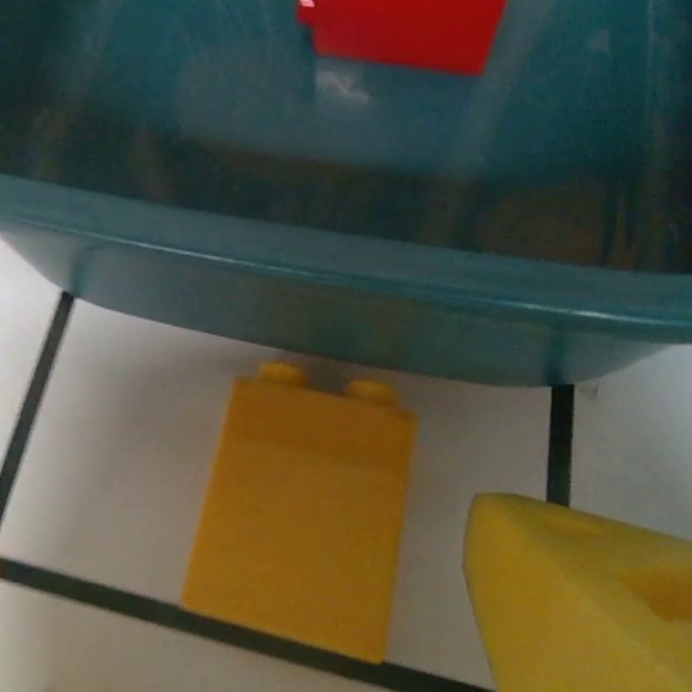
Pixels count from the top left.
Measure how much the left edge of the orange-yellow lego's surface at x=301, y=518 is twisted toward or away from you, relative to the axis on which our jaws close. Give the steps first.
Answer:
Normal (right, down, forward): [0.04, -0.32, -0.95]
Line between the fingertips: [0.98, -0.03, 0.18]
Result: 7 degrees away from me
